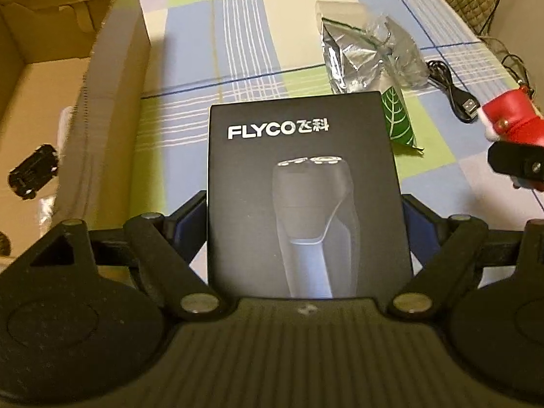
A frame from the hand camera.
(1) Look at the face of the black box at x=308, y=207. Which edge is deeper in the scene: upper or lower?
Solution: The upper edge.
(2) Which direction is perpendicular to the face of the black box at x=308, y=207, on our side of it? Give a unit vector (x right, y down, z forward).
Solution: x=-0.11, y=-0.24, z=-0.96
